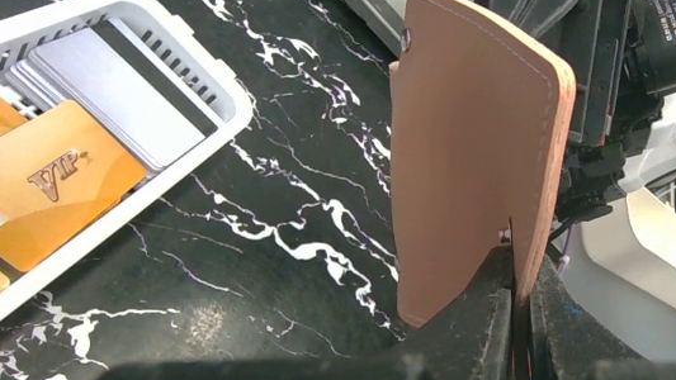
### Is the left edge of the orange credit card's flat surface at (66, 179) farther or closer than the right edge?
closer

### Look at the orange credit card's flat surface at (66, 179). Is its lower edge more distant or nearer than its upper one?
nearer

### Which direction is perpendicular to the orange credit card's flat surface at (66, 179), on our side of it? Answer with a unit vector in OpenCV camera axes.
x=0.68, y=-0.35, z=-0.64

